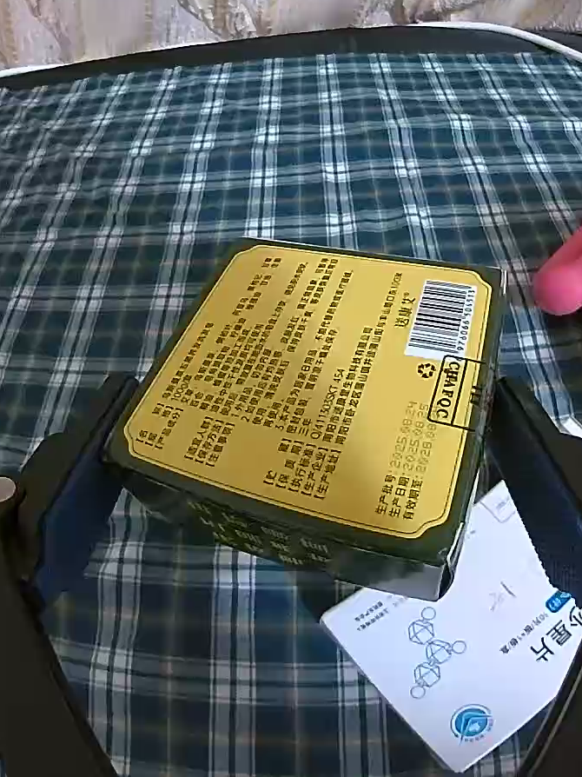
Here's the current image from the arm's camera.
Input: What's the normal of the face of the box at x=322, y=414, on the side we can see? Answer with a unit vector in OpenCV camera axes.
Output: x=-0.17, y=-0.55, z=-0.82
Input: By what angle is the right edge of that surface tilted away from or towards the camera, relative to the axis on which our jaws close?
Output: towards the camera by 9°
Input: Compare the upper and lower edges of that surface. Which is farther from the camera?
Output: the upper edge
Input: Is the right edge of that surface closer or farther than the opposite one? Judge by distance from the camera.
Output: closer
